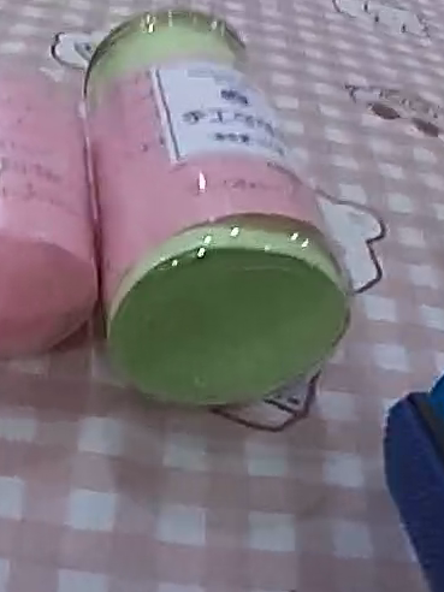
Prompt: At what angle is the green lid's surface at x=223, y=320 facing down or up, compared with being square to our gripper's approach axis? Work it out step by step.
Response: Normal (right, down, forward): [0.16, 0.68, -0.72]
Fingers: [-0.07, -0.36, 0.93]
Result: Down by 22°

